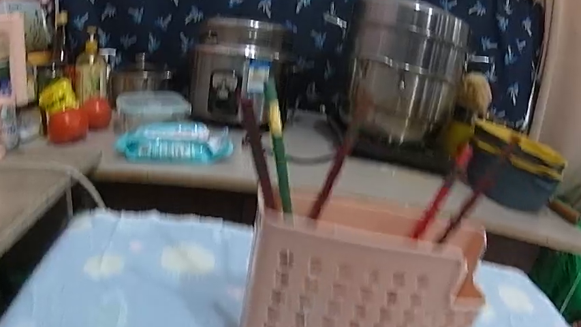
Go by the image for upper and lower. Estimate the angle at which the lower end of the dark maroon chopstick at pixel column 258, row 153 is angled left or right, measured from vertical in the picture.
13 degrees right
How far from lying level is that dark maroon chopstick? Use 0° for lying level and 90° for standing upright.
67 degrees
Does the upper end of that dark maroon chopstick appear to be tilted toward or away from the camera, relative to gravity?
toward
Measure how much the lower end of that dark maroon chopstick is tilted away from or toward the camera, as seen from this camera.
32 degrees away
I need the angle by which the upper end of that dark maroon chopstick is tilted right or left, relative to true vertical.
18 degrees left
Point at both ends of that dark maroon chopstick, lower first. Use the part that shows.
column 271, row 211 and column 244, row 96
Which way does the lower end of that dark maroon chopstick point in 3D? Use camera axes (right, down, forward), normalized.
x=0.14, y=0.82, z=0.56
